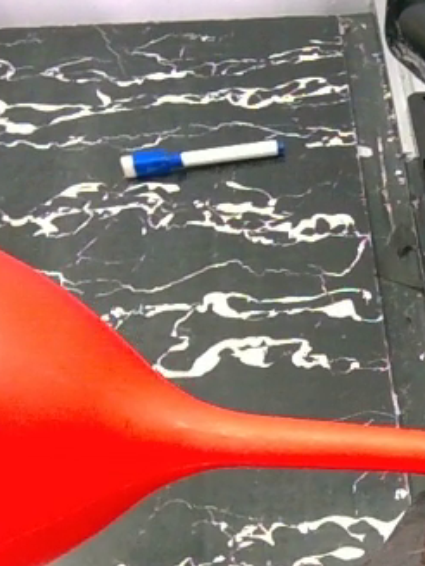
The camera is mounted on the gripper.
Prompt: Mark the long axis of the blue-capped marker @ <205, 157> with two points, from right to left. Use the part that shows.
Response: <284, 147> and <121, 167>

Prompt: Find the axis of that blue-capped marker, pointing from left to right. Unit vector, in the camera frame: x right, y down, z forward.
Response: x=0.98, y=-0.19, z=0.00

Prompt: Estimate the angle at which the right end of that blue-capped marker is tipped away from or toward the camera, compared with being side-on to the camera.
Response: away from the camera by 1°

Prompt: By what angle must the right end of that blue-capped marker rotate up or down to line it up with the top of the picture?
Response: turn it down by 7°

